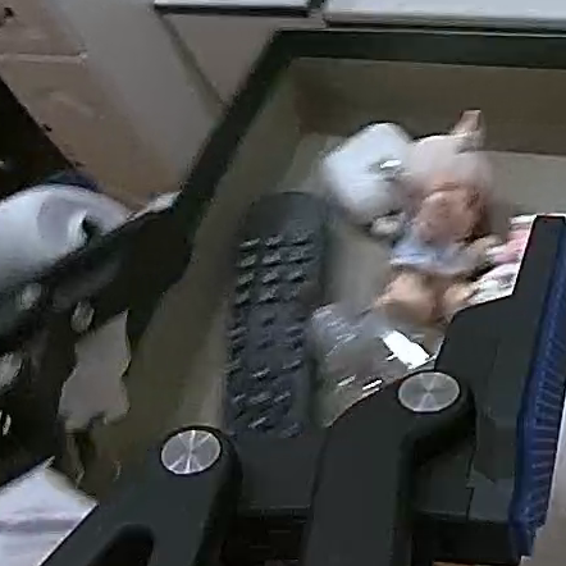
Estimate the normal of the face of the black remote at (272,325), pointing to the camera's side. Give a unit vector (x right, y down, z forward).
x=-0.49, y=-0.43, z=-0.76
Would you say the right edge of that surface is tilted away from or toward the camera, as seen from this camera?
Toward the camera.
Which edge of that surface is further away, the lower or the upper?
The upper edge.
